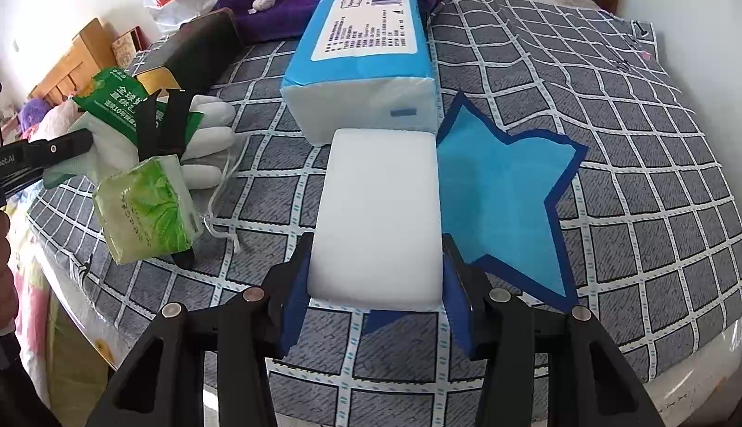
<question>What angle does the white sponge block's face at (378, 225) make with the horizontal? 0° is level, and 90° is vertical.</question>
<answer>6 degrees</answer>
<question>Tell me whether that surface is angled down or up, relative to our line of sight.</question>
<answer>up</answer>
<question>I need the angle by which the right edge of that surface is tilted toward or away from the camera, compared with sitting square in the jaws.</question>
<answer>toward by 2 degrees</answer>
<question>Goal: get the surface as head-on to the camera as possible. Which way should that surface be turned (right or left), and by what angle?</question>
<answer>turn it right by 2 degrees</answer>
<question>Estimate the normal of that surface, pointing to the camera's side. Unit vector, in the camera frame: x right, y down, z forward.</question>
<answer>x=-0.05, y=-0.46, z=-0.89</answer>
